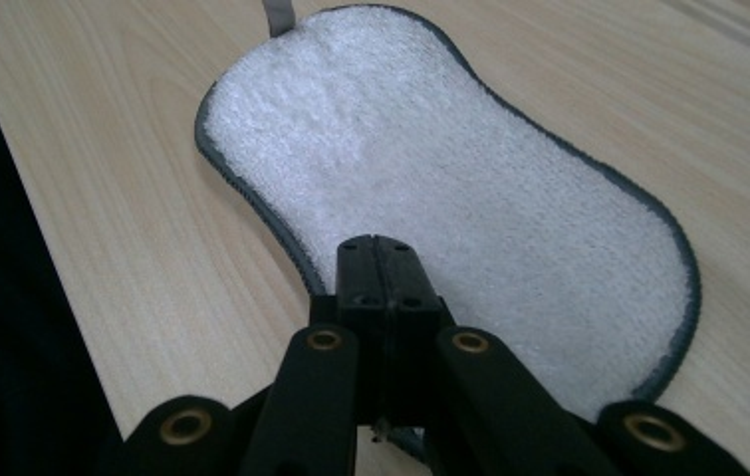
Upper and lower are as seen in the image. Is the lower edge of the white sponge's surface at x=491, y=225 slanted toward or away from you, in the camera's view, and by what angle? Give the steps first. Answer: Normal (right, down, forward): (-0.08, -0.34, -0.94)
Result: toward by 22 degrees
